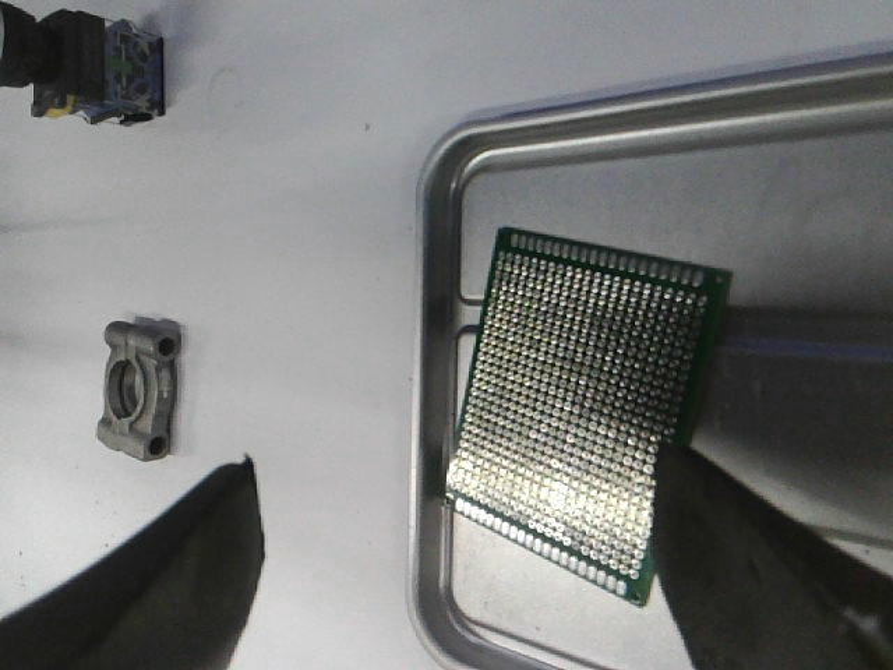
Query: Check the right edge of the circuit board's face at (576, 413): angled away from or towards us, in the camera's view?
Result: towards
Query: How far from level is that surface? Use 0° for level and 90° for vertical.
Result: 1°
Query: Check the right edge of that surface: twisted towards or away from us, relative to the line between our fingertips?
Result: towards
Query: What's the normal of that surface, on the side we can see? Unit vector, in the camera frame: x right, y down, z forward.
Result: [-0.59, 0.02, -0.81]
